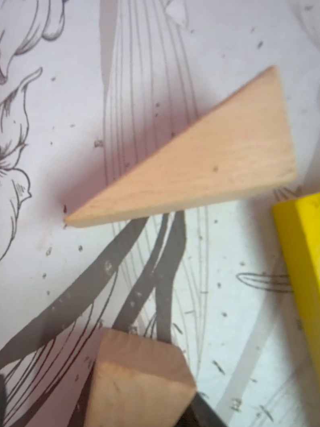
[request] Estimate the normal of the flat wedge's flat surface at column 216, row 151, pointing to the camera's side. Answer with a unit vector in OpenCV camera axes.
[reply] [0.10, -0.07, -0.99]
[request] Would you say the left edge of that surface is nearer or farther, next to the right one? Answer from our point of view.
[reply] nearer
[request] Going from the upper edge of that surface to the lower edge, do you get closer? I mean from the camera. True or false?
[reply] true
